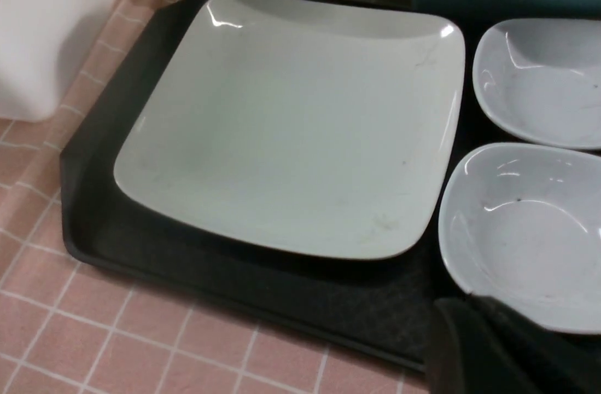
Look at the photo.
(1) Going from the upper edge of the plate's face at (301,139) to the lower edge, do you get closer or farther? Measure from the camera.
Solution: closer
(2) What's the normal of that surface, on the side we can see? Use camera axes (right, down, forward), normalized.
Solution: (-0.08, -0.51, -0.86)
